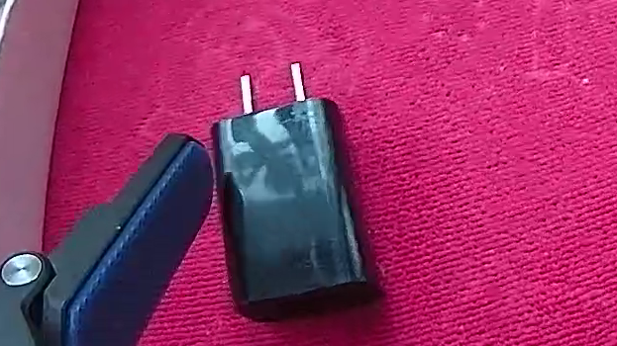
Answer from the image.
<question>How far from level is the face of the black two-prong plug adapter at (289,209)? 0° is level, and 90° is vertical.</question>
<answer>3°</answer>
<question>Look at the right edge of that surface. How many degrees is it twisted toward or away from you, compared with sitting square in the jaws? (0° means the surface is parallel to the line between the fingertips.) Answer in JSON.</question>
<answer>{"direction": "none", "degrees": 0}</answer>
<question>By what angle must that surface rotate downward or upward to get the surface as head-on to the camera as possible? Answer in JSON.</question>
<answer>{"turn": "down", "degrees": 20}</answer>
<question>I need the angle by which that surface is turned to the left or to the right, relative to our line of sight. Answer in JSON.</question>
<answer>{"direction": "left", "degrees": 15}</answer>
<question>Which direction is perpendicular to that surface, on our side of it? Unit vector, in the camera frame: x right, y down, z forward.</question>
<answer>(-0.21, -0.39, -0.90)</answer>
